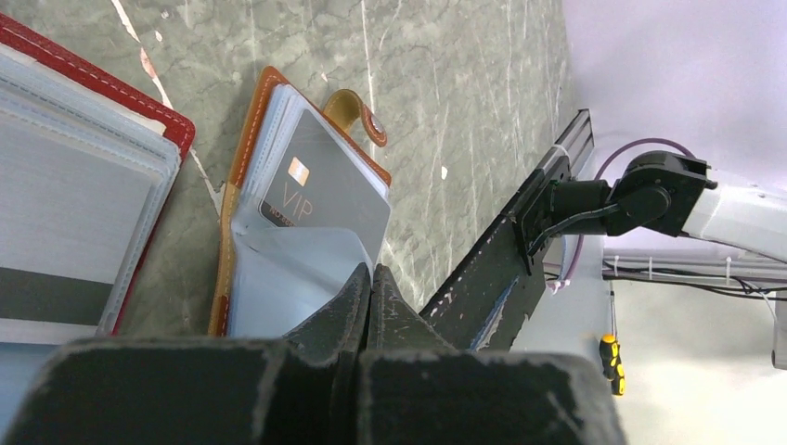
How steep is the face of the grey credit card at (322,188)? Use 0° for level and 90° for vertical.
5 degrees

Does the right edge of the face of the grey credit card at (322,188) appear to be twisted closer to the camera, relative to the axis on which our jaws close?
No

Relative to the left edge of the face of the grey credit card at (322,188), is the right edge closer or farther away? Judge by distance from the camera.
Farther away

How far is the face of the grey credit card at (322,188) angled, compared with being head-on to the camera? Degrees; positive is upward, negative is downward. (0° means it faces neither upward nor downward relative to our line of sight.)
0

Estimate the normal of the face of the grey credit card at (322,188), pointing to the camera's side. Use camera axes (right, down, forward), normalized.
x=0.81, y=0.06, z=-0.58

